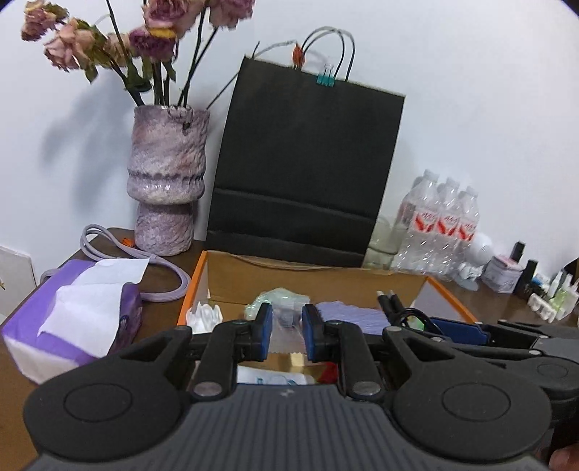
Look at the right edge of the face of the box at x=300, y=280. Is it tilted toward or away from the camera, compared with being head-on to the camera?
Away.
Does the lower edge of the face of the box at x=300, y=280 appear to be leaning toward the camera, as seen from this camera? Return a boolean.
False
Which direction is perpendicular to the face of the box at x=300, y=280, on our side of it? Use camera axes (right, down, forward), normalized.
x=0.13, y=0.36, z=-0.92
